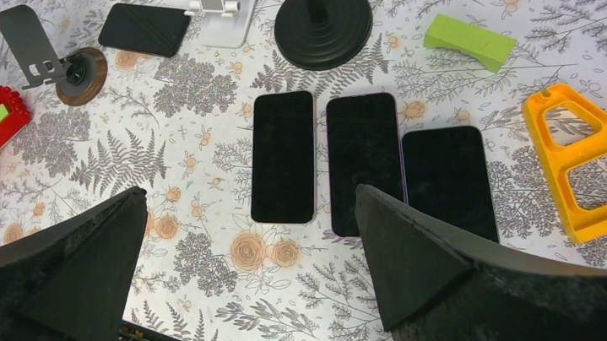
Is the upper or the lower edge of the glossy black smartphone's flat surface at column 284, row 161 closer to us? Lower
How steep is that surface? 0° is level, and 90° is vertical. 2 degrees
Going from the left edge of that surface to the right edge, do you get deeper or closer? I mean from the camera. Closer
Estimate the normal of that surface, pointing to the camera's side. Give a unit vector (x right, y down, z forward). [-0.21, -0.16, -0.96]
